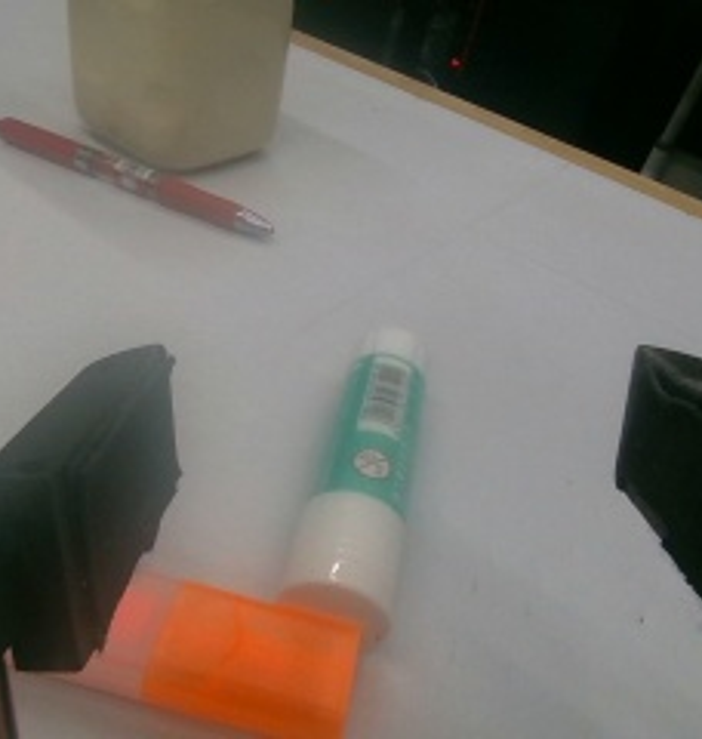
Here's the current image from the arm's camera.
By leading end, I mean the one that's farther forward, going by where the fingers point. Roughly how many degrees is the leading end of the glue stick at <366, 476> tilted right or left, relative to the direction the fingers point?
right by 12°
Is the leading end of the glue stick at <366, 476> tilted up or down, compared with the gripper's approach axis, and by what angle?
up by 21°
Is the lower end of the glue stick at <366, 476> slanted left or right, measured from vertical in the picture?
left
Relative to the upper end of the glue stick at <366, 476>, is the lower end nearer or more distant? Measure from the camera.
nearer
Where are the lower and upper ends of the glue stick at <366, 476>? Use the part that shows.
<329, 632> and <400, 330>
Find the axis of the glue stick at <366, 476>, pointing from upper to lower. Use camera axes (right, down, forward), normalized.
(-0.19, 0.61, -0.77)
